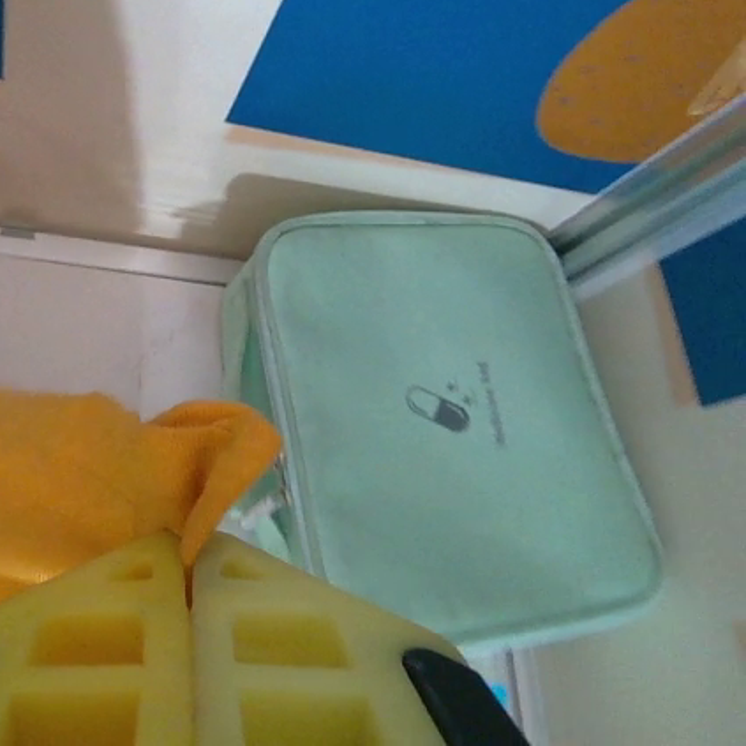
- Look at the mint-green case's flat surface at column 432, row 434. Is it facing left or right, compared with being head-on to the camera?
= right
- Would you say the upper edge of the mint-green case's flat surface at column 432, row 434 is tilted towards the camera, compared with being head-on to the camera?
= no
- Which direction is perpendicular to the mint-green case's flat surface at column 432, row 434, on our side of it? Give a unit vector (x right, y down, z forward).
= x=0.47, y=-0.31, z=-0.83
